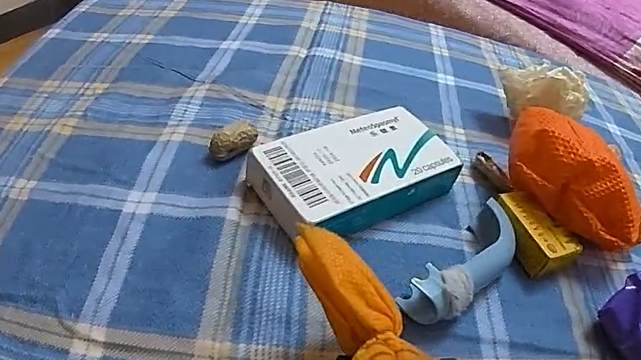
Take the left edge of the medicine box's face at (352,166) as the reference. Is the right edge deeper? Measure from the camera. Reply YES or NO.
YES
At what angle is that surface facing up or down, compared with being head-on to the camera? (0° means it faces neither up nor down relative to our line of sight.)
48 deg up.
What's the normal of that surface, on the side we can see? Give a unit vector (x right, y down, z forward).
x=0.14, y=-0.71, z=-0.69
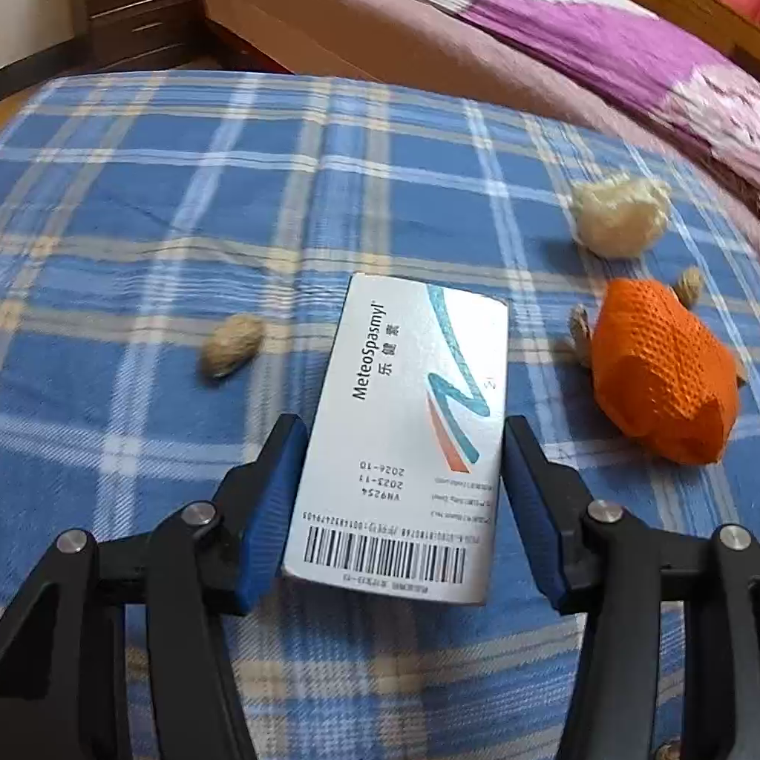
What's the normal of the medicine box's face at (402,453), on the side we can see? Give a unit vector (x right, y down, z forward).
x=0.07, y=-0.42, z=-0.91
